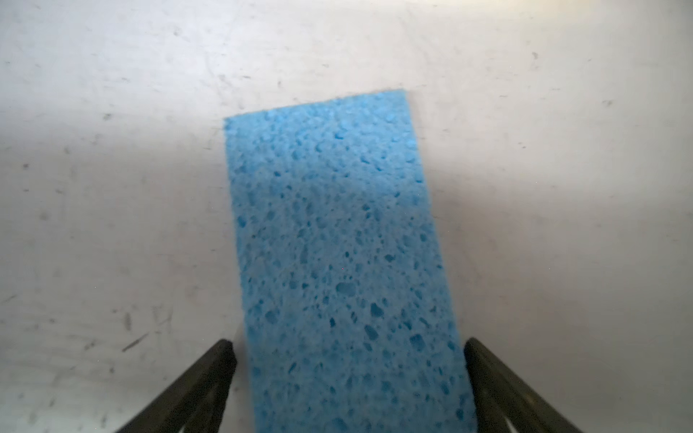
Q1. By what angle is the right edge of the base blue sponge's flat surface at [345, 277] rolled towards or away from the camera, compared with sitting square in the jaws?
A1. towards the camera by 2°

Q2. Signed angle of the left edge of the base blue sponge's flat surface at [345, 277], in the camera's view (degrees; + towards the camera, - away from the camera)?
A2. -1

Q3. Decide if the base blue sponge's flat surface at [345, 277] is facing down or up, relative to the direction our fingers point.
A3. up

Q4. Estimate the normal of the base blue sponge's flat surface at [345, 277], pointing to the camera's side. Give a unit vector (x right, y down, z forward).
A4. [-0.01, -0.12, -0.99]

